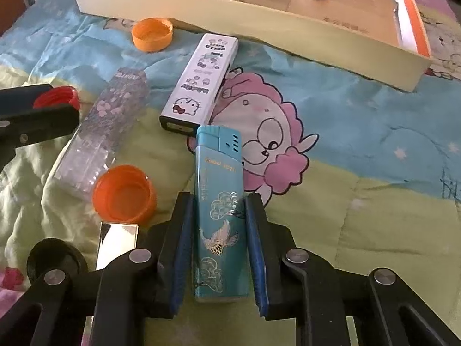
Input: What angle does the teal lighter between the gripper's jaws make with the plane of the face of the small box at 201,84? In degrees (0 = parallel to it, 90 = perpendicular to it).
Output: 2 degrees
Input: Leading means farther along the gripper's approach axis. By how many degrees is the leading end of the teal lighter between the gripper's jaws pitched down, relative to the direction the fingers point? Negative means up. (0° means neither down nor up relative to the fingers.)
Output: -43
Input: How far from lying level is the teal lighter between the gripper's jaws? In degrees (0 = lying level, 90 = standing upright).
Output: 3 degrees
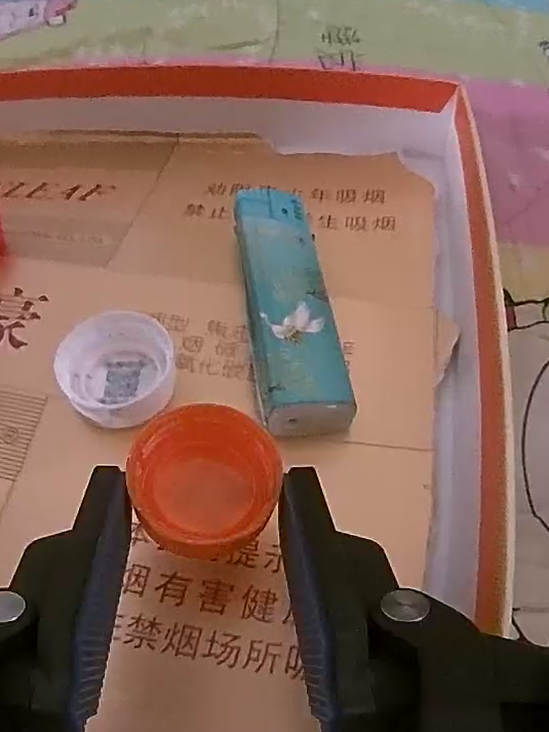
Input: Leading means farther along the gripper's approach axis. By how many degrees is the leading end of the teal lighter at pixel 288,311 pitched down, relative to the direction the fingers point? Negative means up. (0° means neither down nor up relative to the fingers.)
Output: -35
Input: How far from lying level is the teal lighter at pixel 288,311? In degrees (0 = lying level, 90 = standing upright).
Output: 3 degrees
